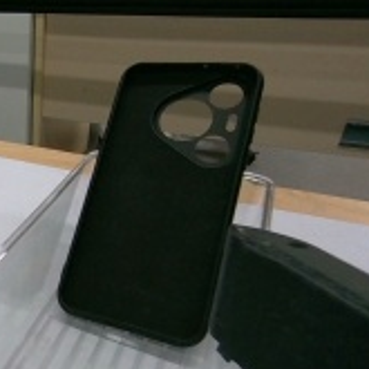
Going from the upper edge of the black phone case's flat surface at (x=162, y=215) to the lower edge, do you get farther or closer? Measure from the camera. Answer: Closer
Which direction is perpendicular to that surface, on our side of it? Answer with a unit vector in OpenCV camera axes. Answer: [0.02, -0.40, -0.92]
